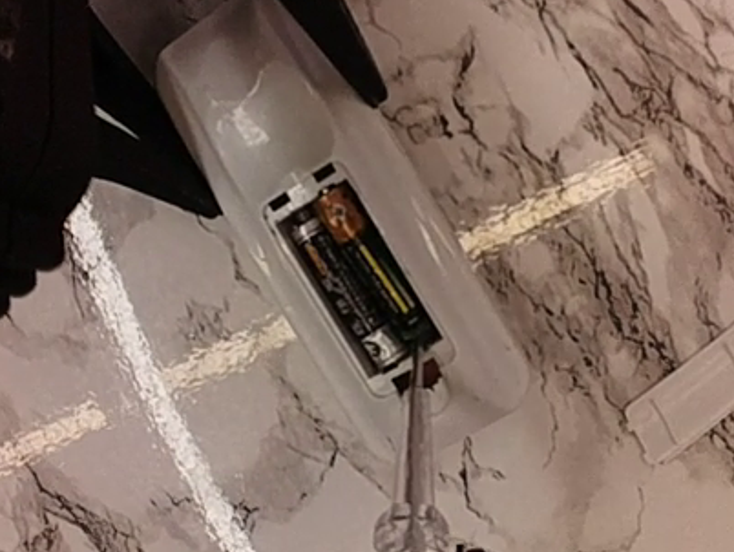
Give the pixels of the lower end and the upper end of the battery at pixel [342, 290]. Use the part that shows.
[392, 367] and [293, 214]
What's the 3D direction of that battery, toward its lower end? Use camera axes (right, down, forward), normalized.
[0.54, 0.84, 0.03]
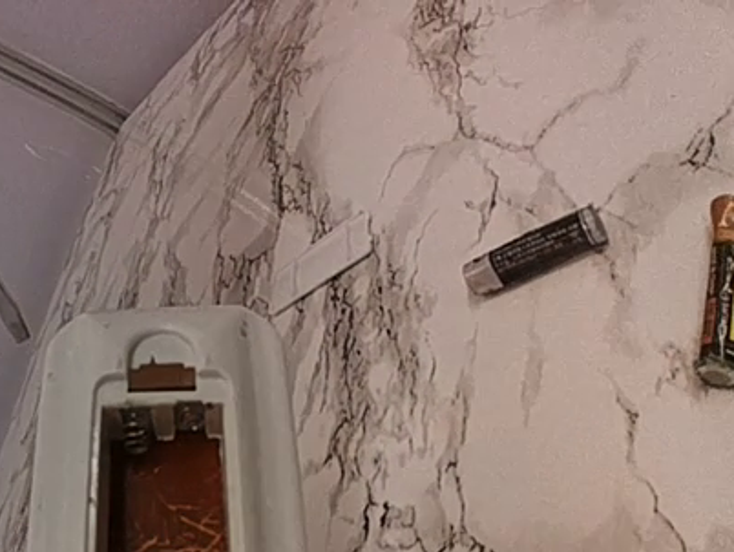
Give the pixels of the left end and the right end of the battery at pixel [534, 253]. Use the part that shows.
[467, 285] and [602, 221]
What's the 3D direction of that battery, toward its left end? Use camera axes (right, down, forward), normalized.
[-0.75, 0.42, 0.52]
